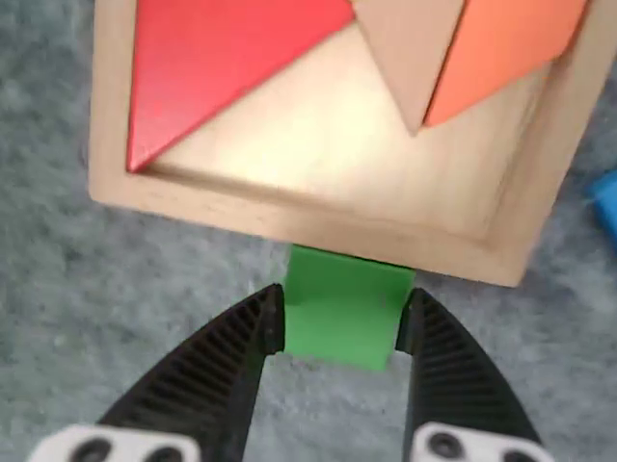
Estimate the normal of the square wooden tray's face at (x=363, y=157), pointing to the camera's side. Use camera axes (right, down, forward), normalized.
x=-0.04, y=0.33, z=-0.94
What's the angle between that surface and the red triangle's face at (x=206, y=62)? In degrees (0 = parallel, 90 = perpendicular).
0°
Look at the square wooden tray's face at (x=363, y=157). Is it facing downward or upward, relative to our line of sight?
down
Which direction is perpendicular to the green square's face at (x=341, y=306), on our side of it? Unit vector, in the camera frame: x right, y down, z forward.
x=-0.08, y=0.36, z=-0.93
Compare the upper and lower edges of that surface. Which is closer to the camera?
upper
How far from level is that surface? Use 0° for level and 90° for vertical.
3°
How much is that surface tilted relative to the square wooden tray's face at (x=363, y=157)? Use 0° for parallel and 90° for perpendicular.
3°
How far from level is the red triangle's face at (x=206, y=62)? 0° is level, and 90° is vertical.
1°
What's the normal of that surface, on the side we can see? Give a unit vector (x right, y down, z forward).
x=-0.04, y=0.34, z=-0.94
